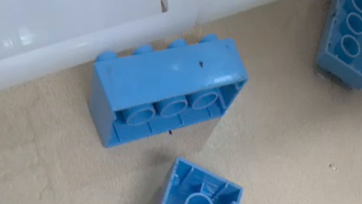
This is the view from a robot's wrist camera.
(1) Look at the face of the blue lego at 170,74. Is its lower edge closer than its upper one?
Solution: Yes
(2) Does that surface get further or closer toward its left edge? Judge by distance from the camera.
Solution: Closer
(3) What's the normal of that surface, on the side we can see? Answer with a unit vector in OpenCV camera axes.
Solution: x=0.28, y=-0.47, z=-0.84
